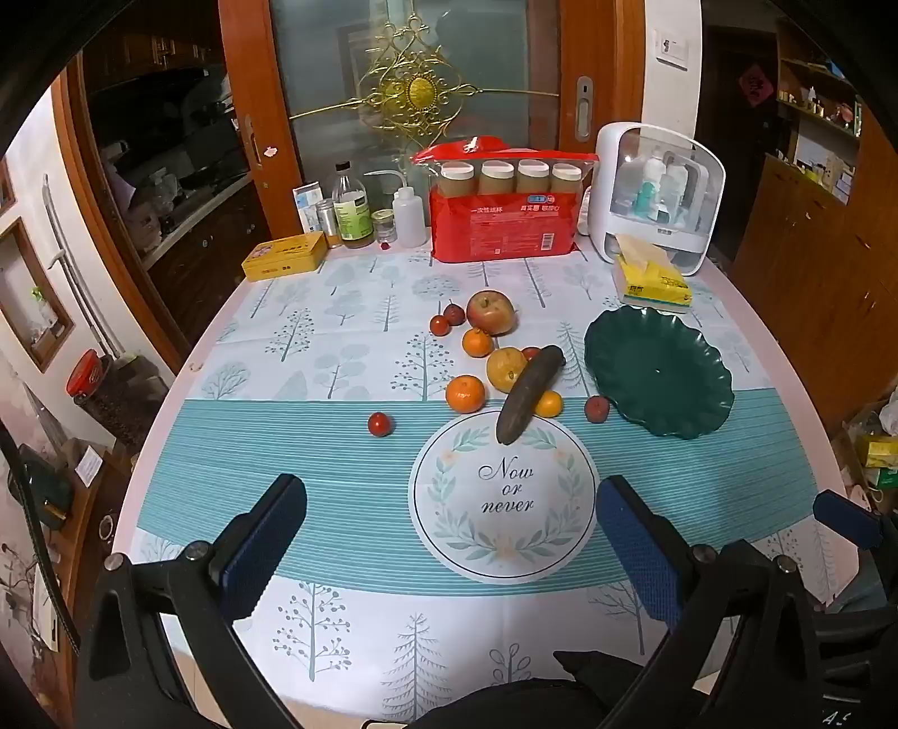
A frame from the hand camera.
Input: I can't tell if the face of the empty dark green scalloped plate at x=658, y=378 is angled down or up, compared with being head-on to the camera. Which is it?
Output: up
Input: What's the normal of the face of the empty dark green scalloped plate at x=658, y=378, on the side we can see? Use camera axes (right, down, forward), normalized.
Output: (-0.08, -0.69, -0.72)
